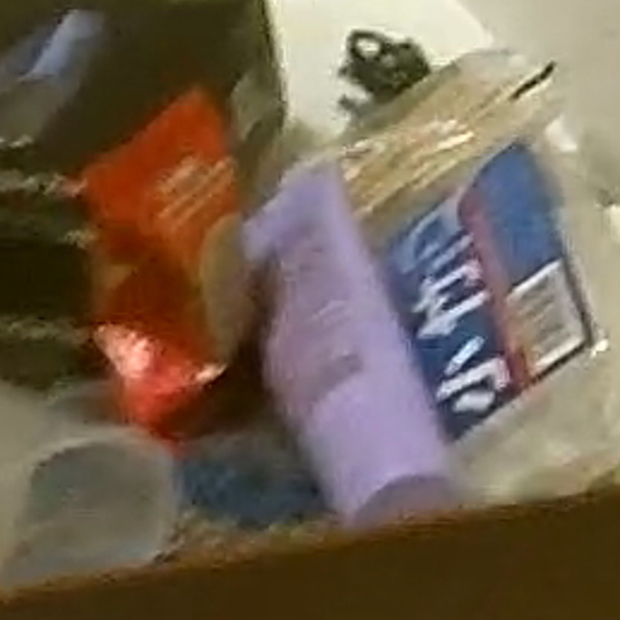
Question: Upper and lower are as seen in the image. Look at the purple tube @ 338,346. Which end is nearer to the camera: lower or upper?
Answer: Lower.

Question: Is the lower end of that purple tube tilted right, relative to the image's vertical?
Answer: Yes.

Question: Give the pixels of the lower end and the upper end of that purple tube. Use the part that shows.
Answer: 388,524 and 282,170

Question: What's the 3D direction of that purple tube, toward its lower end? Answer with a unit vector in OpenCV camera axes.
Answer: [0.18, 0.63, -0.76]

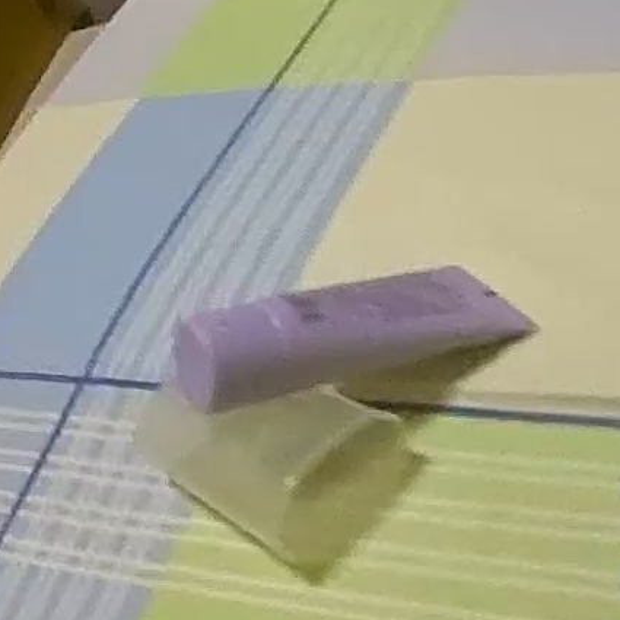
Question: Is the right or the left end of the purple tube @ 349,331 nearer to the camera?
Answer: Left.

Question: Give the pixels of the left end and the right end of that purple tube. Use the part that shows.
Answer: 171,372 and 528,292

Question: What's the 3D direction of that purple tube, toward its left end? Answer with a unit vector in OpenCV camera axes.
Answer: [-0.81, 0.17, -0.56]

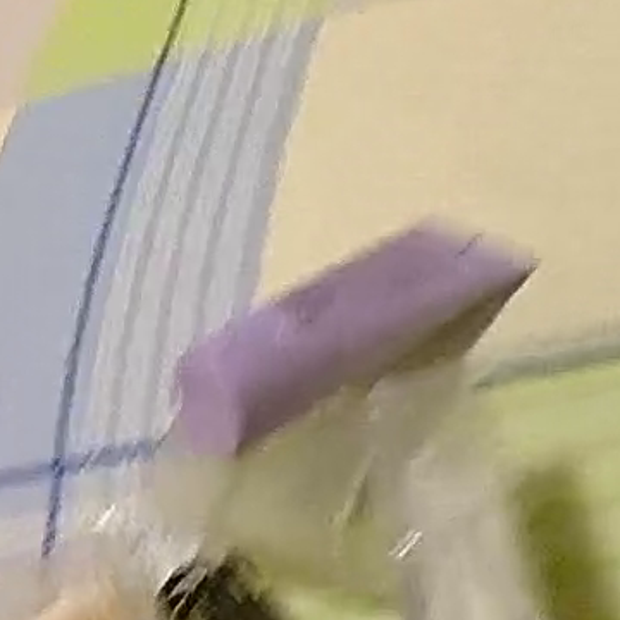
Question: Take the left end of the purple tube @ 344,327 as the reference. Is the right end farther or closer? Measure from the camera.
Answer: Farther.

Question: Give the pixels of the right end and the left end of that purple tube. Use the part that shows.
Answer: 524,239 and 169,420

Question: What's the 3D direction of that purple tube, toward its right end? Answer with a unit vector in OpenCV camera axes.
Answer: [0.71, -0.31, 0.63]

